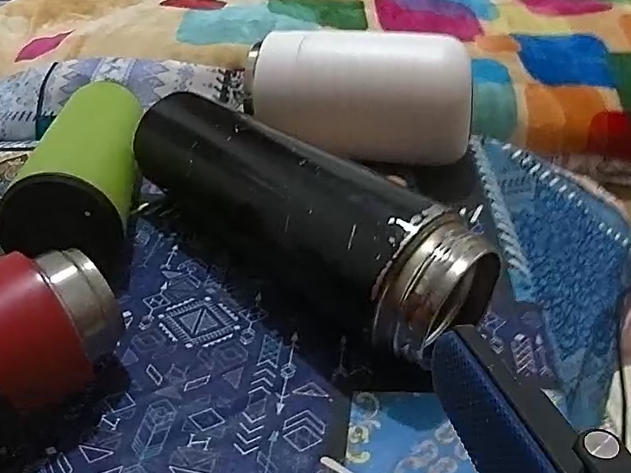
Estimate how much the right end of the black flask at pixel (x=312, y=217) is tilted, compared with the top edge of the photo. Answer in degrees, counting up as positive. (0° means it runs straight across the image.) -33
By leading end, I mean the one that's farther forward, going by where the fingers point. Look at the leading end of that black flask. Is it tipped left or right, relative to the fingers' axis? Left.
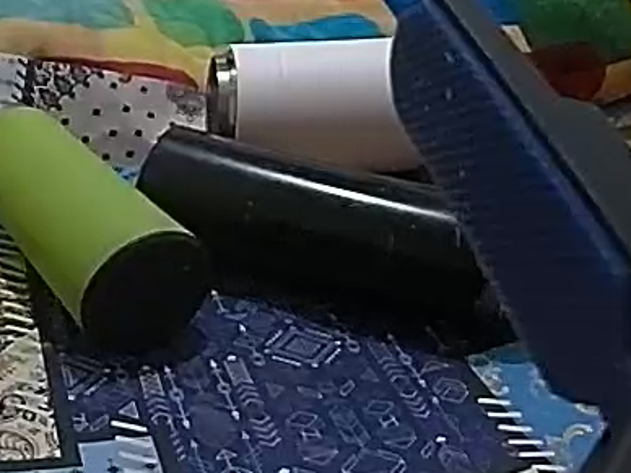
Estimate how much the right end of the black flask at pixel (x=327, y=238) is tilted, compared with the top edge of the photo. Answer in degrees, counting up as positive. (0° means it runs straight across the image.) -19
